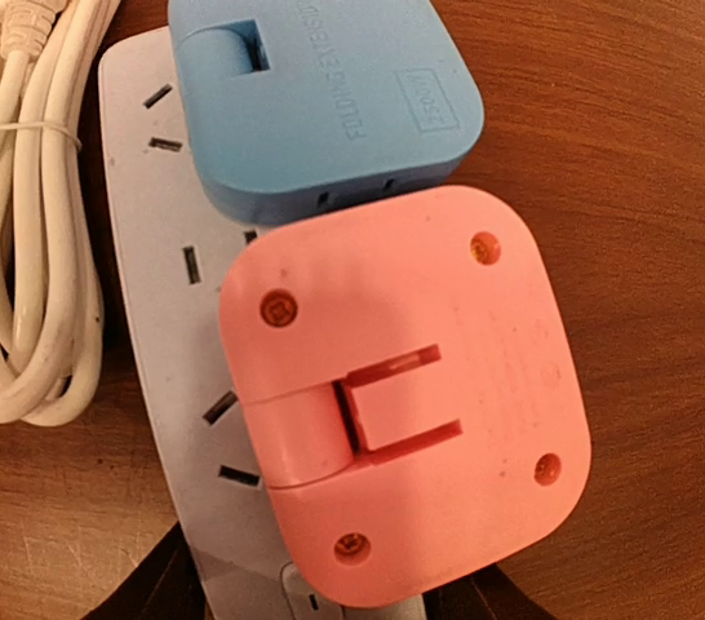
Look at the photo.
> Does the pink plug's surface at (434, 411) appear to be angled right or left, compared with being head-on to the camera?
Right
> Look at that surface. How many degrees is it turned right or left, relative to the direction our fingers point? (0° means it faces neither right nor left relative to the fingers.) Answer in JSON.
{"direction": "right", "degrees": 3}
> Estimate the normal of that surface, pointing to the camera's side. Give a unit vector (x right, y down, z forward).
(0.13, -0.13, -0.98)
